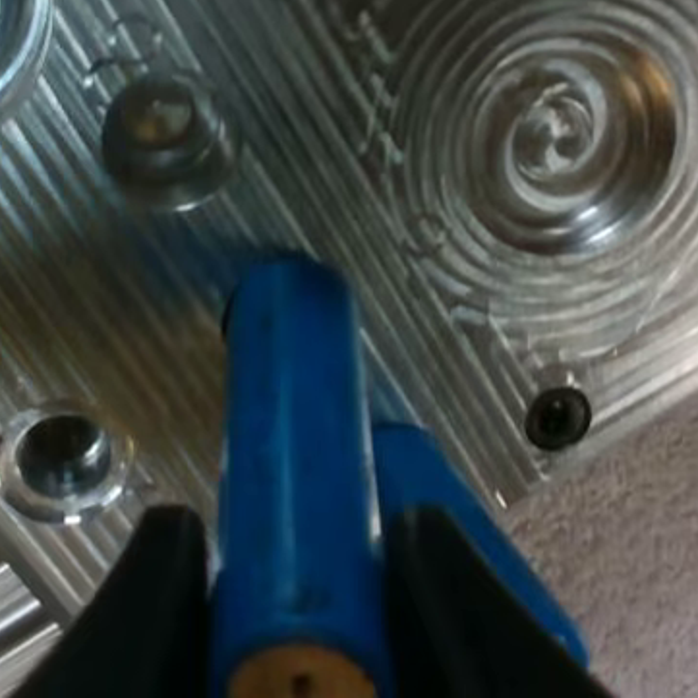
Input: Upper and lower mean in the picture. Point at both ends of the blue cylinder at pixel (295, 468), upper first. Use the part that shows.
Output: (294, 259) and (297, 694)
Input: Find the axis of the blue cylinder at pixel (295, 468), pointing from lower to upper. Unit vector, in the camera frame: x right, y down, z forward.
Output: x=-0.04, y=-0.46, z=0.89
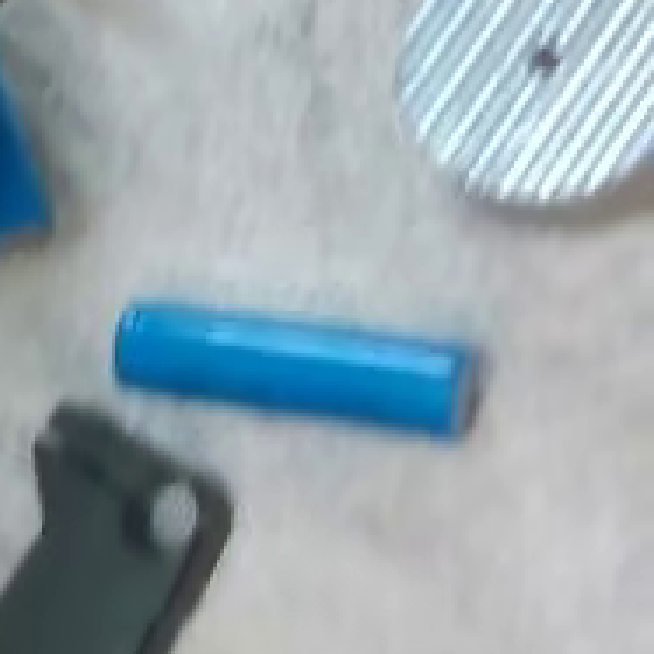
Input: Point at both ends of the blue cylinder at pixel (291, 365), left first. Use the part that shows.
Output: (116, 335) and (476, 397)
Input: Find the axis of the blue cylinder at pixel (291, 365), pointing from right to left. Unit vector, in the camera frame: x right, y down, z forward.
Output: x=-0.94, y=-0.16, z=0.31
